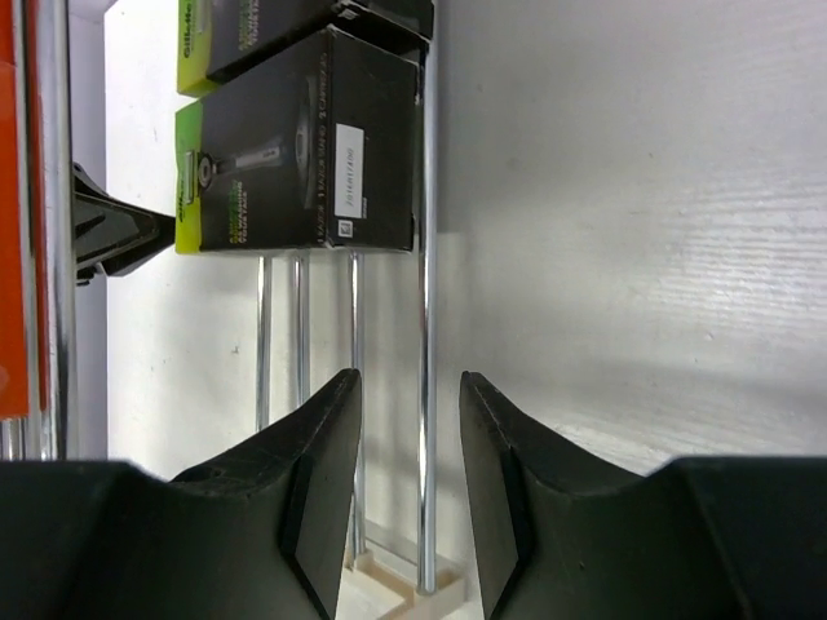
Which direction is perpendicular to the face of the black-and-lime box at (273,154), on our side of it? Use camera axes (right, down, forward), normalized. [-0.70, 0.04, -0.71]
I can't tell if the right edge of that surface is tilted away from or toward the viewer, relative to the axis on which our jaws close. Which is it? Toward
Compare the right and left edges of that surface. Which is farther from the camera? Left
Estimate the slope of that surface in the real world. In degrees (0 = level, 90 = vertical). 0 degrees
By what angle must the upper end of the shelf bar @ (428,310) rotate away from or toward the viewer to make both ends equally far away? Turn it 4 degrees away from the viewer
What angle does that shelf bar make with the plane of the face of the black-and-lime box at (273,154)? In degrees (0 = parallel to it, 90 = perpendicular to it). 0 degrees
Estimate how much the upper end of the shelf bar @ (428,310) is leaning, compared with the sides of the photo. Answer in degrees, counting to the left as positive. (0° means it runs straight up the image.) 0
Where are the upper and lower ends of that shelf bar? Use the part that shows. (430,26) and (425,594)
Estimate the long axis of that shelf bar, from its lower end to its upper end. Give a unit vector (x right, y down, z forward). [0.01, -1.00, -0.06]
